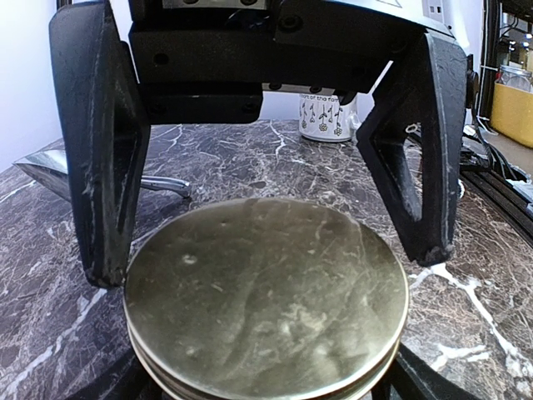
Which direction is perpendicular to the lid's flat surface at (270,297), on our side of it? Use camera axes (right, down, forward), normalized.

[0.01, -0.86, -0.52]

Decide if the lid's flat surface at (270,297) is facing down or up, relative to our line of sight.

up

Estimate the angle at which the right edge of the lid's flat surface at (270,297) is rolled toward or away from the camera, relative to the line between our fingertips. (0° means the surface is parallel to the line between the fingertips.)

1° away from the camera

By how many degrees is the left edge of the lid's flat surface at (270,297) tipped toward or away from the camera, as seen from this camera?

1° toward the camera

